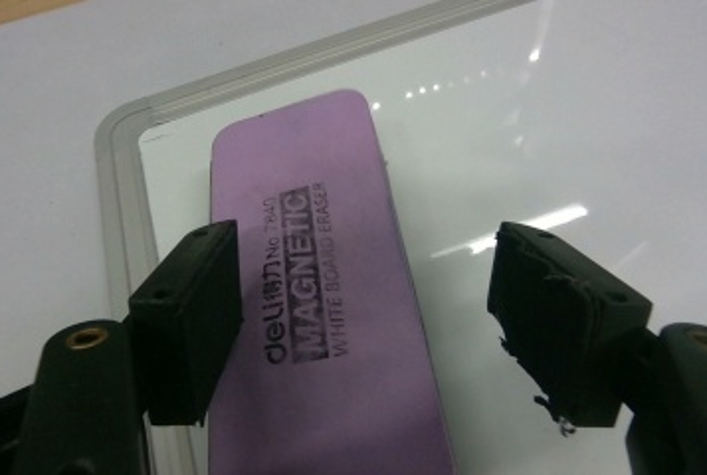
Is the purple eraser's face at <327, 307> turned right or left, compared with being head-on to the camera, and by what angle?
12° left
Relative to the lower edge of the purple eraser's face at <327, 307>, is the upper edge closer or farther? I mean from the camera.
Farther
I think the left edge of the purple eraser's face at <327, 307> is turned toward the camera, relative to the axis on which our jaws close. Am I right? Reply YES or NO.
NO
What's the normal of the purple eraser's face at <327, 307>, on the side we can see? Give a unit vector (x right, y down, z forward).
[-0.15, -0.48, -0.87]
